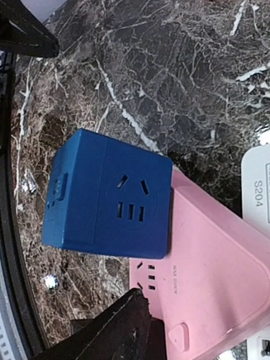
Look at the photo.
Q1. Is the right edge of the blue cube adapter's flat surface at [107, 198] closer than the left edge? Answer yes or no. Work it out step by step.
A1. Normal (right, down, forward): (0.48, -0.14, -0.87)
Result: no

